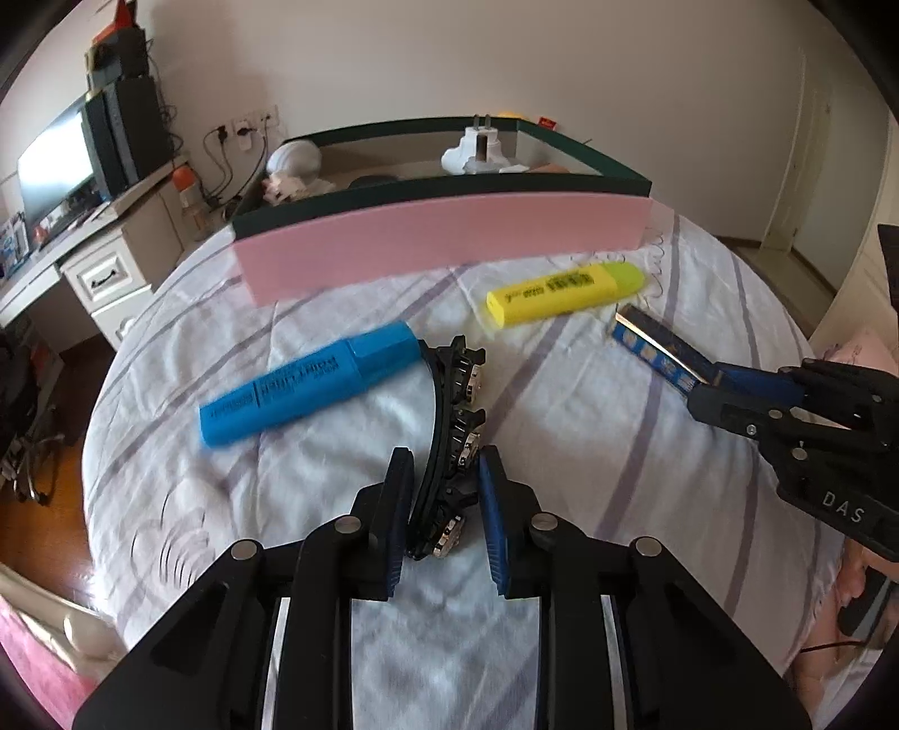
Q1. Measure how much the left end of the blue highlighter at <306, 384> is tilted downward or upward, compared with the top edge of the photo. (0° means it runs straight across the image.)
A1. 23° downward

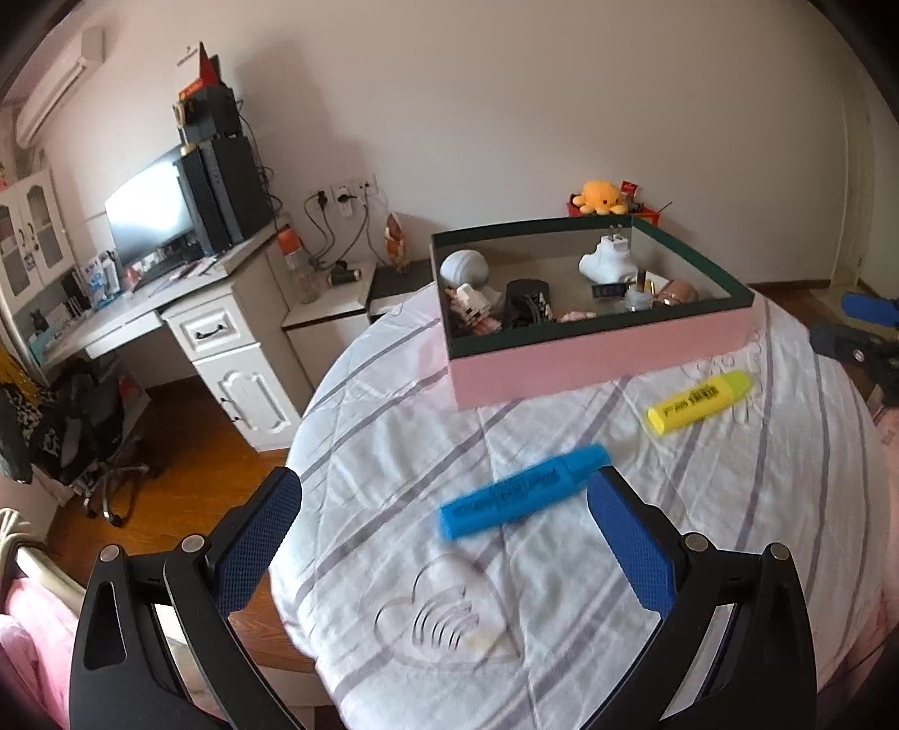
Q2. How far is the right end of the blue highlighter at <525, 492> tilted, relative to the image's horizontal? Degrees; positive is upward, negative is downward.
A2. 25

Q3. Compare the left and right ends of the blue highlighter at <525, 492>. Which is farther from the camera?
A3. The right end

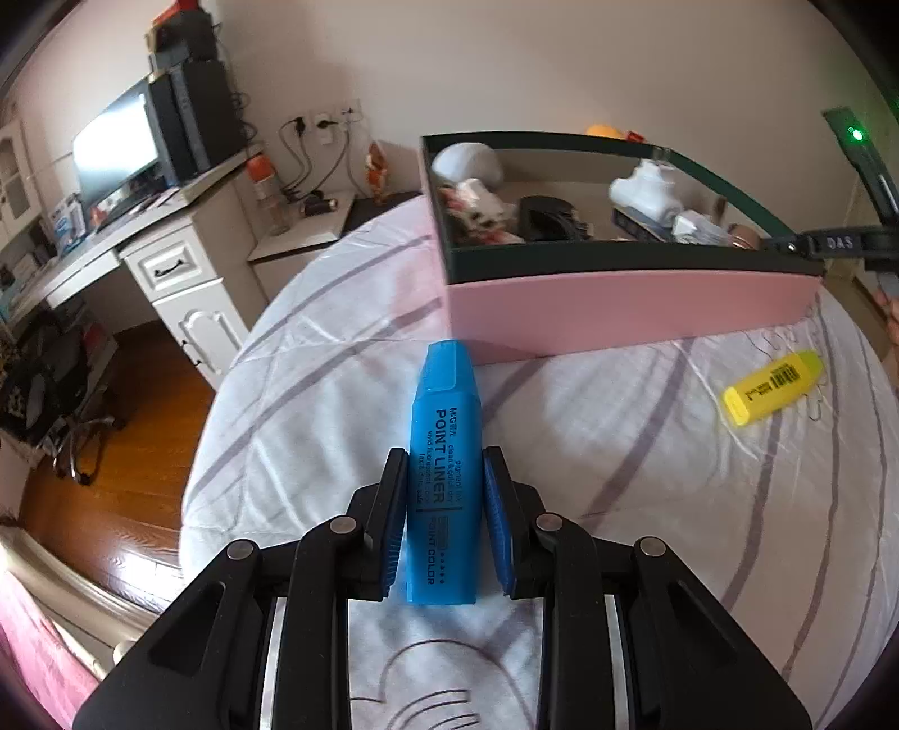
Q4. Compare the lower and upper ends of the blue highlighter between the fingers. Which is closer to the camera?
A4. The lower end

